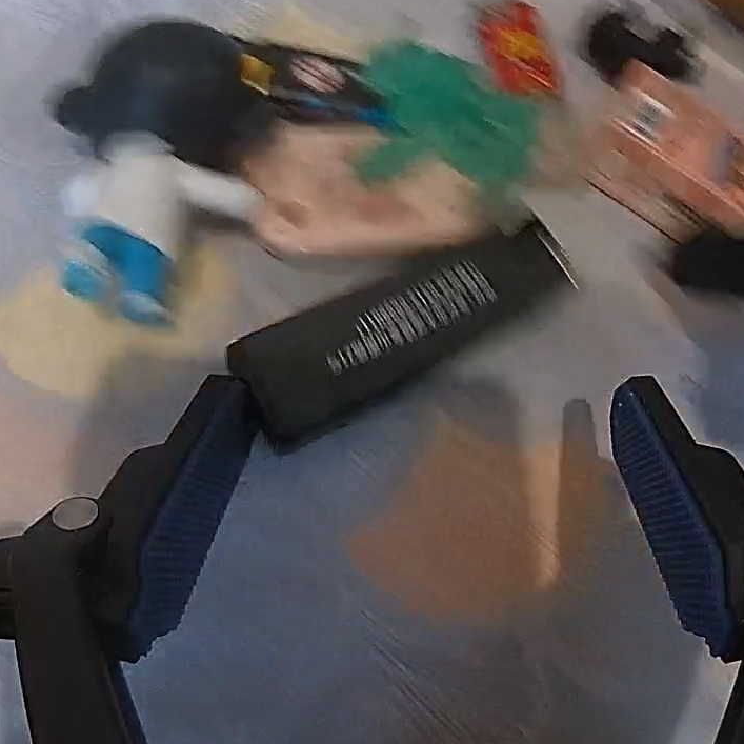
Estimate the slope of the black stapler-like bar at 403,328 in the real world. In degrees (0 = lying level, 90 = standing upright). 1°
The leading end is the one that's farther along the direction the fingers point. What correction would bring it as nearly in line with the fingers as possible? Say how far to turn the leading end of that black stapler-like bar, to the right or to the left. turn it left by 54°
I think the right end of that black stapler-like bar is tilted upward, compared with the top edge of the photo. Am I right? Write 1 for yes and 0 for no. 1
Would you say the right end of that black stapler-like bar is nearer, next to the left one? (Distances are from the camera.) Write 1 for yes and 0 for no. 0
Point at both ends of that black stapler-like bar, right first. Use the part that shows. 559,242 and 246,409
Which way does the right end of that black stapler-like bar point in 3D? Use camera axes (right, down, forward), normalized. (0.82, -0.46, 0.34)
